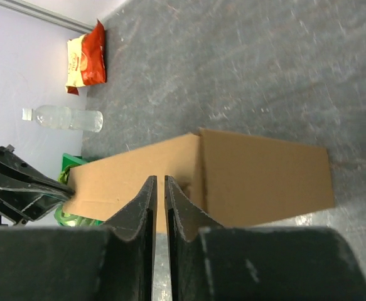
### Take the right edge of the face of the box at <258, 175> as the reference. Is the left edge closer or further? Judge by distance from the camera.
closer

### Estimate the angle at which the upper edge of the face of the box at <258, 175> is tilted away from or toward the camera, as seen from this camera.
away by 7 degrees

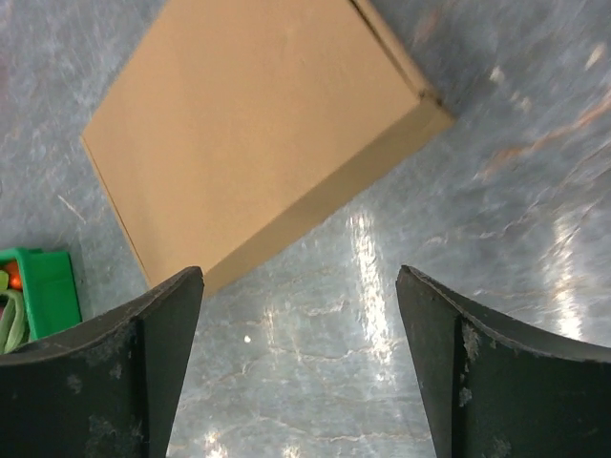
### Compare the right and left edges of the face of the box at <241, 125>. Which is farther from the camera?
left

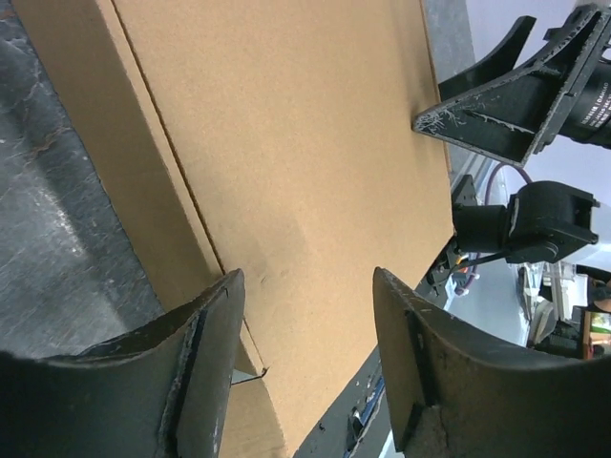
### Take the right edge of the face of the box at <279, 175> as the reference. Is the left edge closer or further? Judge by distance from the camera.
closer

